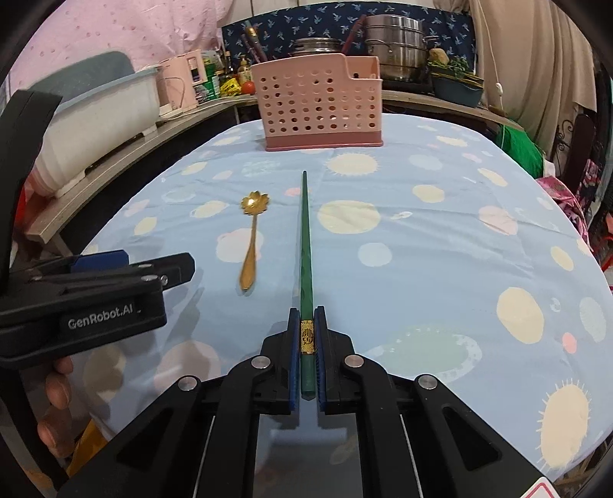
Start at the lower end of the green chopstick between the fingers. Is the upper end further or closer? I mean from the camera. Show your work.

Ends: upper (303, 171); lower (309, 399)
Axis, lower to upper (right, down, forward): (-0.02, -0.59, 0.80)
Result: further

